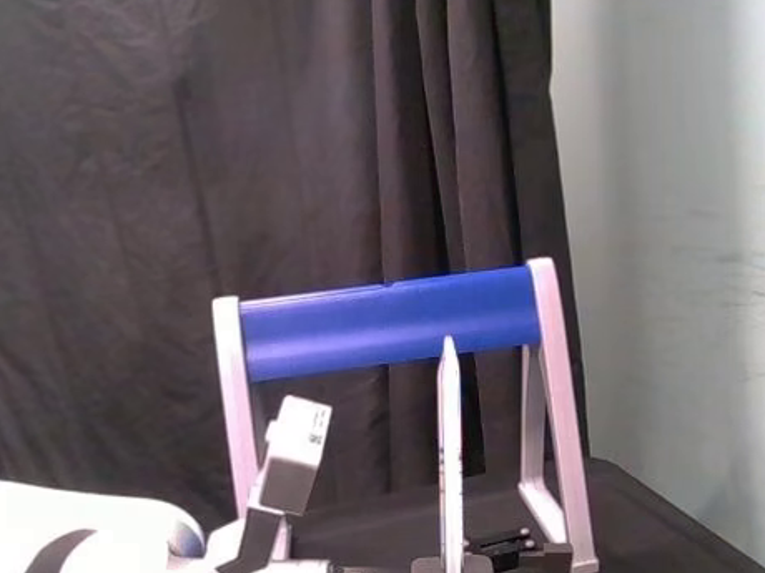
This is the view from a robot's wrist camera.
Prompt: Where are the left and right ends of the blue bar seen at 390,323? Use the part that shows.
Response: 244,348 and 535,299

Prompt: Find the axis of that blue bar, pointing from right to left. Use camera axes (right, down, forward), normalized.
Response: (-0.98, 0.16, -0.09)

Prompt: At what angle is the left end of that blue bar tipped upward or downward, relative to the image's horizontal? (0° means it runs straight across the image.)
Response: Downward by 9°

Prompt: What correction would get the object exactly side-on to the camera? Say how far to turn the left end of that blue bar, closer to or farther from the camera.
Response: Turn it farther from the camera by 5°

